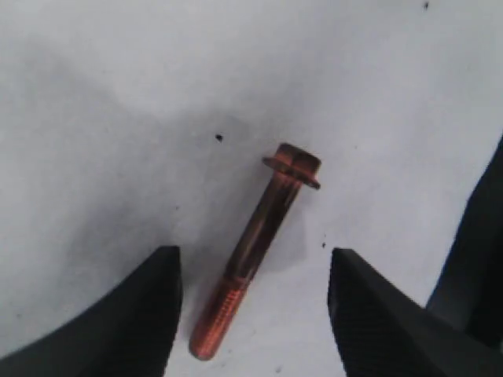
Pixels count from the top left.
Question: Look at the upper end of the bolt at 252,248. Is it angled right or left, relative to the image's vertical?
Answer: Right.

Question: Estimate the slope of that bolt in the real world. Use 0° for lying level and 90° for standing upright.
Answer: 1°.

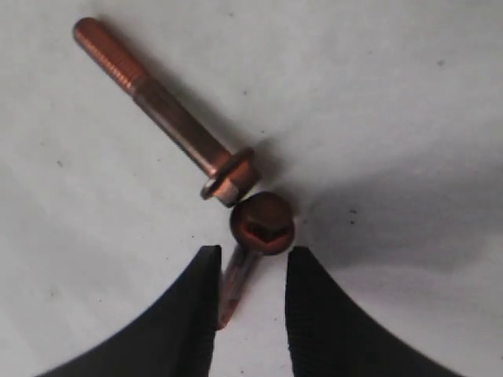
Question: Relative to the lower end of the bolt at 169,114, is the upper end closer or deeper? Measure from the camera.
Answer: Deeper.

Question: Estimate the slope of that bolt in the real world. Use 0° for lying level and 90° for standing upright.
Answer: 5°.

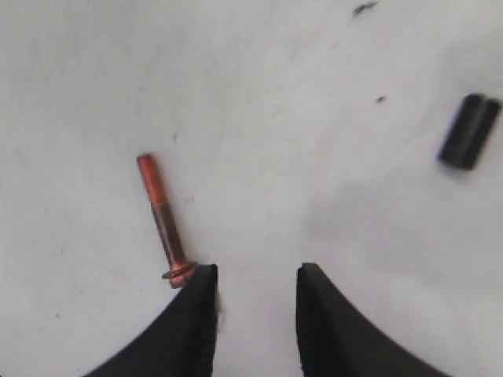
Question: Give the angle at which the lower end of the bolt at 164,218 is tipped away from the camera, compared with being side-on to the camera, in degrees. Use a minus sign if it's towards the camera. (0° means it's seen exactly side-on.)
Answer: 7

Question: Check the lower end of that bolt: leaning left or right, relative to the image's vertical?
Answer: Right.

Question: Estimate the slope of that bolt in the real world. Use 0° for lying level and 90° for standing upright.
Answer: 5°.

